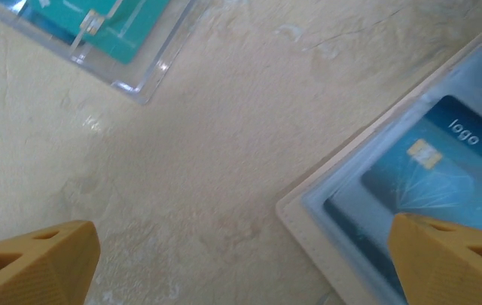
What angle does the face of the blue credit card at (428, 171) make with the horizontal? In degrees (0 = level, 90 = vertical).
3 degrees
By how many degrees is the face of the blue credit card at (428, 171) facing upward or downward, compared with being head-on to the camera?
4 degrees up
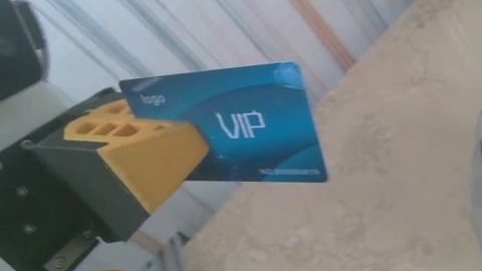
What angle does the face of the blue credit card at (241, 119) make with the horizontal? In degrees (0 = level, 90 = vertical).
75 degrees
